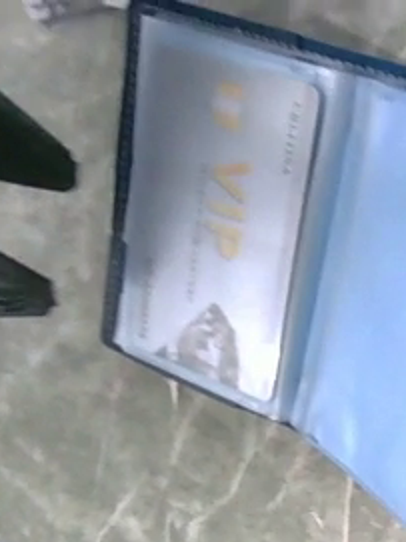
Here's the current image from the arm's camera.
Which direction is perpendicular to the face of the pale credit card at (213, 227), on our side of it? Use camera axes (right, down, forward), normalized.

(-0.68, 0.08, -0.73)

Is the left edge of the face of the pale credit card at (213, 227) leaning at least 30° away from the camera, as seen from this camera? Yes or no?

Yes.

